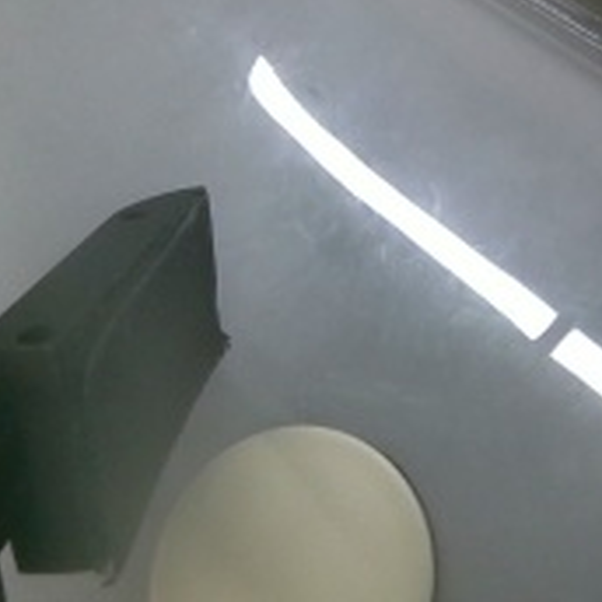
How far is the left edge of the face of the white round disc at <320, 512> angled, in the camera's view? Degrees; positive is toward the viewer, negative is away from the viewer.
-14

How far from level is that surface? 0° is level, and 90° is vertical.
2 degrees

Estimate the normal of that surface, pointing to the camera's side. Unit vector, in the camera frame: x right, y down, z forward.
(-0.27, -0.32, -0.91)

